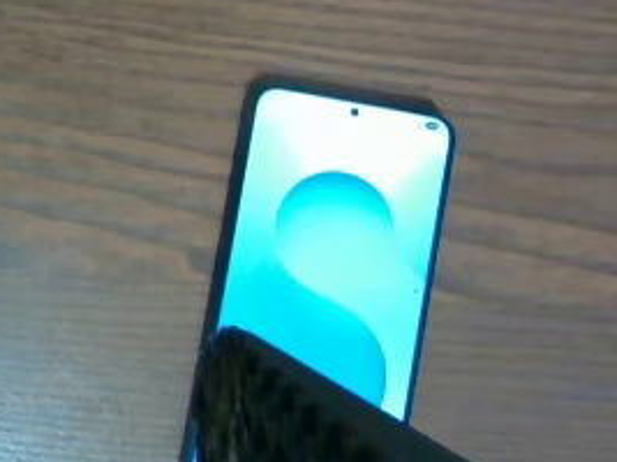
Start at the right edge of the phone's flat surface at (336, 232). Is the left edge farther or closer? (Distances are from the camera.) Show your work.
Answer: Normal (right, down, forward): [0.44, 0.09, -0.89]
Result: closer
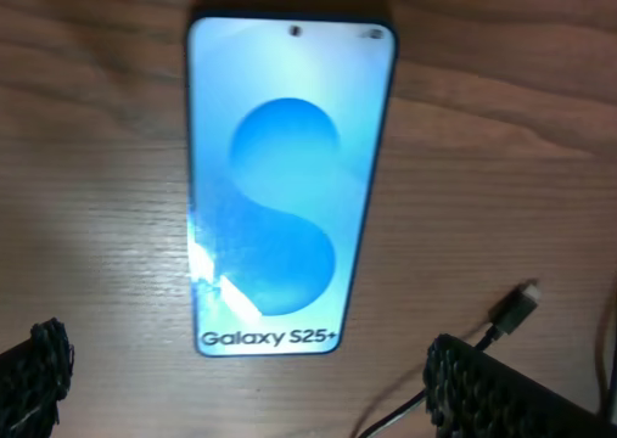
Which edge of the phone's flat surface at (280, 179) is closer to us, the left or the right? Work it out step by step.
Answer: Normal (right, down, forward): [0.22, 0.46, -0.86]
Result: the left edge
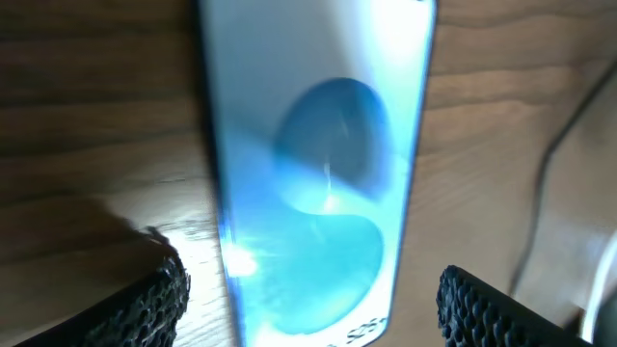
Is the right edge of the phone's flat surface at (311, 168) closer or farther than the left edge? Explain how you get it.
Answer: Normal (right, down, forward): [0.48, 0.36, -0.80]
Result: farther
